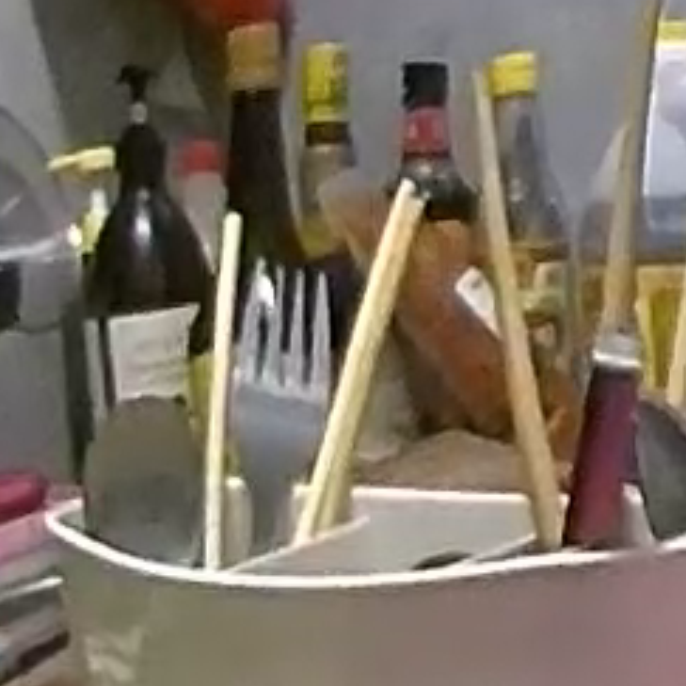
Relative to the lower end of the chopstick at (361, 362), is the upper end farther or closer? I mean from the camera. farther
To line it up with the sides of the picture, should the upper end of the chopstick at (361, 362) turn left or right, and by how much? turn it left by 15 deg
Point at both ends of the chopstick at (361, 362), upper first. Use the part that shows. (416, 181) and (315, 547)
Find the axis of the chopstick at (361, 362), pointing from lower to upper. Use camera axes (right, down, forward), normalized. [0.28, -0.90, 0.34]
